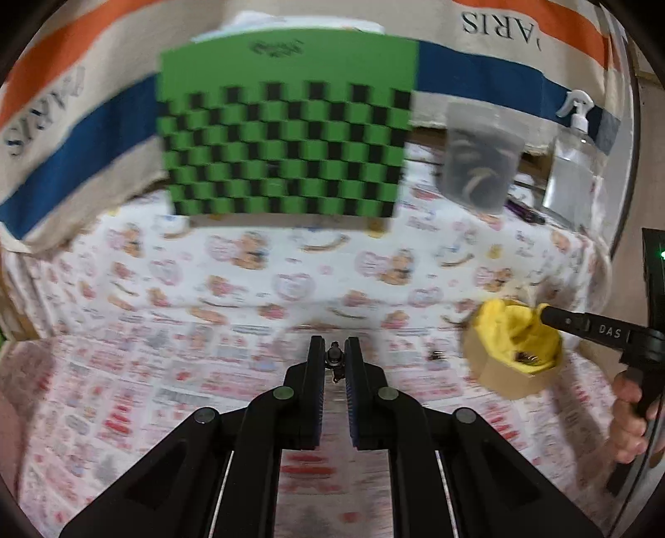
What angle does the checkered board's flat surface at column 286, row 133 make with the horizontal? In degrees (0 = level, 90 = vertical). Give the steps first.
Normal (right, down, forward): (0.03, 0.58, -0.81)
Up: (0.07, -0.84, -0.53)
Result: 87°
